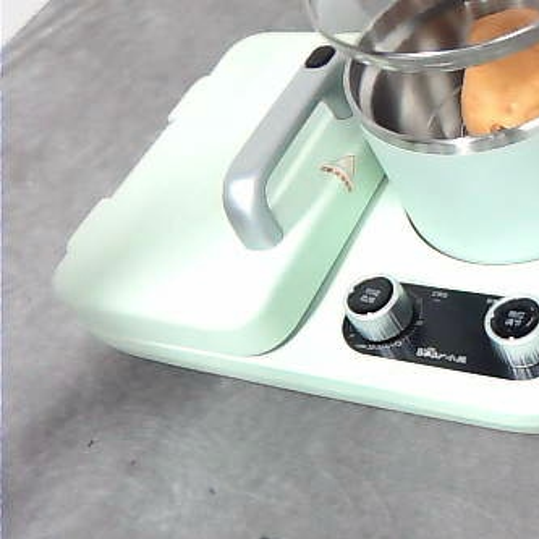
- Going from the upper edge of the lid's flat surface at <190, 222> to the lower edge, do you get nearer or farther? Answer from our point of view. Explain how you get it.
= Normal (right, down, forward): x=-0.47, y=-0.63, z=-0.61
Result: Nearer
